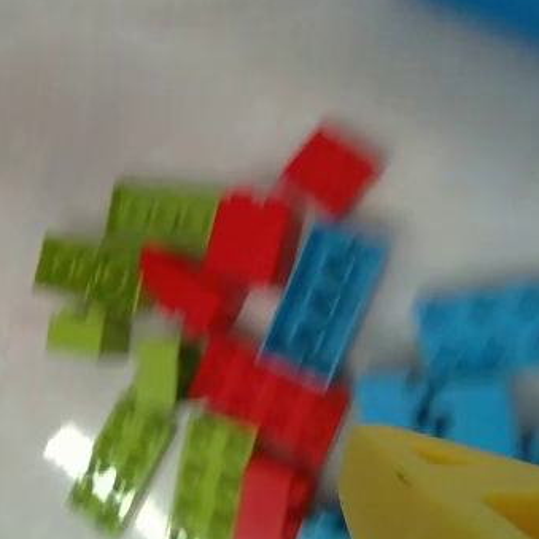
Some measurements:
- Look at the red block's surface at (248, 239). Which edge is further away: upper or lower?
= the upper edge
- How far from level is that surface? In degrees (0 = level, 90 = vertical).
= 1°
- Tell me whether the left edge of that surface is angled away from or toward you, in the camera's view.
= away from me
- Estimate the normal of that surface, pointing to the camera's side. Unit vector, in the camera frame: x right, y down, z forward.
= (-0.25, -0.15, -0.96)
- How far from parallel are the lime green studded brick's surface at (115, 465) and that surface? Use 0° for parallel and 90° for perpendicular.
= 2°
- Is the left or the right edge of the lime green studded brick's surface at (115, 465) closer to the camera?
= the right edge
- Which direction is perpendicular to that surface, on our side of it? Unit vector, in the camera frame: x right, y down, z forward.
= (-0.24, -0.13, -0.96)
